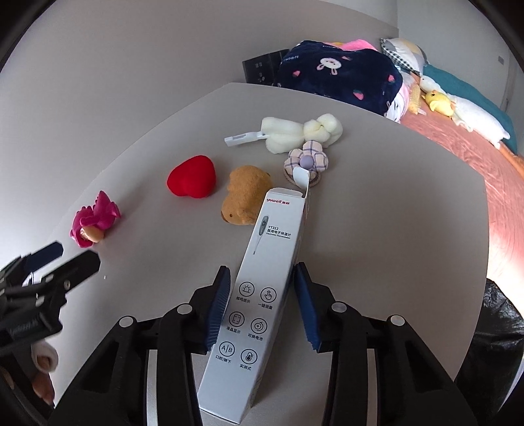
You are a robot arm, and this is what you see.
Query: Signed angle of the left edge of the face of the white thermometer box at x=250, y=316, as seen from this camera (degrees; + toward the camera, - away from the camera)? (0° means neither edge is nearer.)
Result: -17
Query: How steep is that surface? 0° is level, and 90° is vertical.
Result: 5°
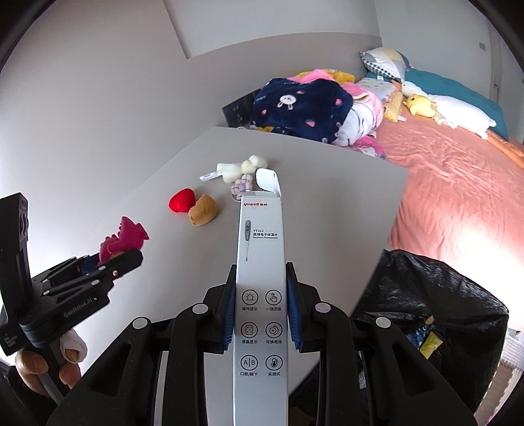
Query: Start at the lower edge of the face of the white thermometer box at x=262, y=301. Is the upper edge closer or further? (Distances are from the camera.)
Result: further
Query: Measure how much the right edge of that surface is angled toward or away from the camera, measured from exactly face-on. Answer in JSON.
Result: {"direction": "toward", "degrees": 1}
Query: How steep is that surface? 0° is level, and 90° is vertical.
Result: 15°
